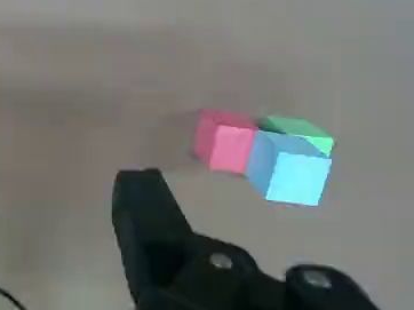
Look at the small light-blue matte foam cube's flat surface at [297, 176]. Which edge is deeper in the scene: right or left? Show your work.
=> Normal (right, down, forward): (0.32, 0.41, -0.86)
Result: the right edge
